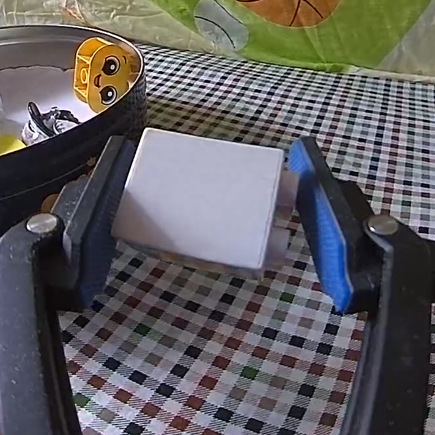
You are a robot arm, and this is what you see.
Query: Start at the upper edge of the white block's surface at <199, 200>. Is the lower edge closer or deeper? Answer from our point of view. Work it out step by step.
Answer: Normal (right, down, forward): [-0.10, -0.23, -0.97]
Result: Closer.
